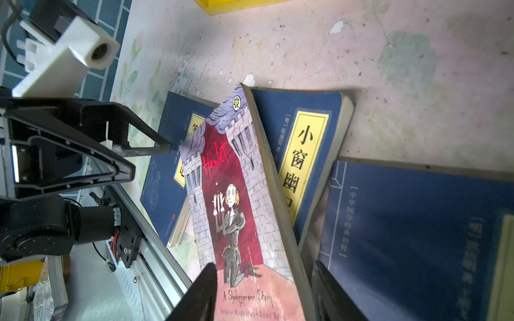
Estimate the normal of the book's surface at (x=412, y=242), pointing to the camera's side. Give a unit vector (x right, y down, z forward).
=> [-0.61, -0.11, -0.79]
